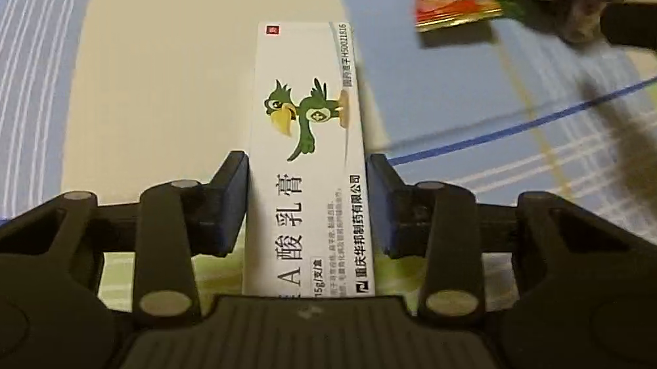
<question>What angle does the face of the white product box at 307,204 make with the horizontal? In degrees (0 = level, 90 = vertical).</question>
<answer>6°</answer>
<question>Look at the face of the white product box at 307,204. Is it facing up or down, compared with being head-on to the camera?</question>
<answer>up</answer>
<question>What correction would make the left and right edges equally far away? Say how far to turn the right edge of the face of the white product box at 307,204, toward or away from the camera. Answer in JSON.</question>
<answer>{"turn": "toward", "degrees": 1}</answer>
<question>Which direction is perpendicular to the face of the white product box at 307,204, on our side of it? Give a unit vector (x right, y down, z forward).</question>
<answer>(0.05, -0.31, -0.95)</answer>
